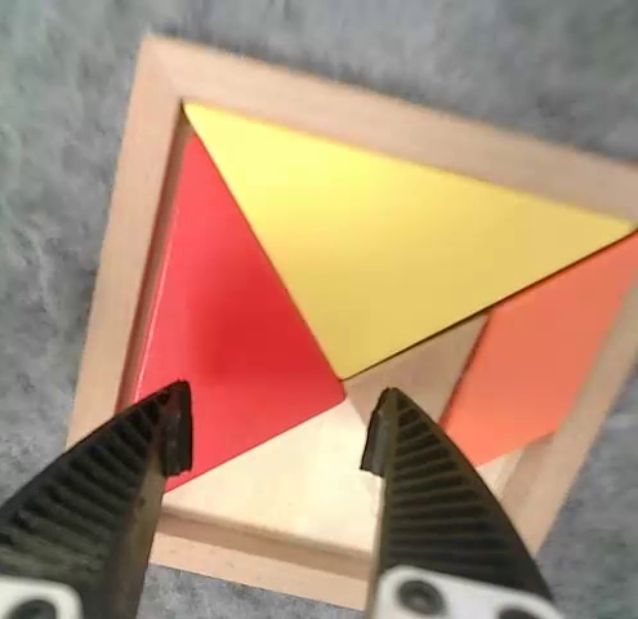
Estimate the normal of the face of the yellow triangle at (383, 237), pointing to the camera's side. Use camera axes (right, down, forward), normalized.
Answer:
x=0.04, y=0.25, z=-0.97
